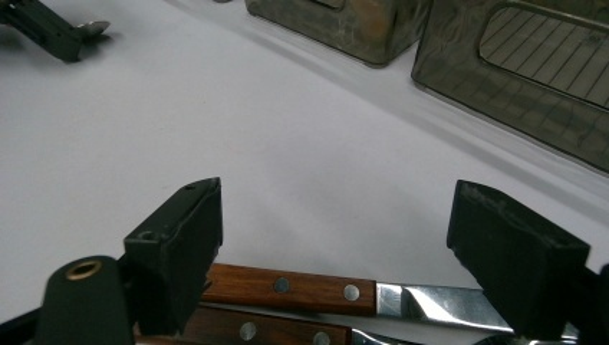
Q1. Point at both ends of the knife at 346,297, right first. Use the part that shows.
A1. 509,313 and 204,282

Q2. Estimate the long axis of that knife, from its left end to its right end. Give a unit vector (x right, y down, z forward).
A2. x=1.00, y=0.08, z=-0.05

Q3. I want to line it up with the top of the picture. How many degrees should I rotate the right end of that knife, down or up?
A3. Turn it 6 deg up.

